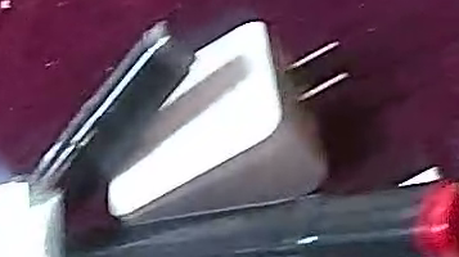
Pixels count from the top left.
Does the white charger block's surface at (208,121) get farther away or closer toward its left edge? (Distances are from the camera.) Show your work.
Normal (right, down, forward): (-0.55, -0.55, -0.63)
Result: Farther away
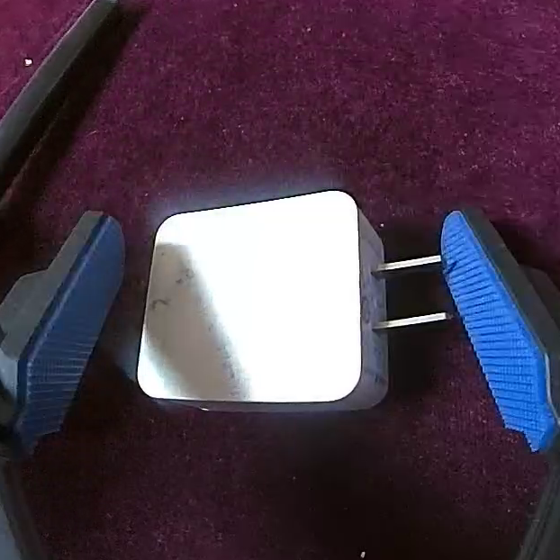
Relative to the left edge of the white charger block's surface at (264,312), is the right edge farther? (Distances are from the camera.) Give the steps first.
Normal (right, down, forward): (-0.38, -0.24, -0.89)
Result: No
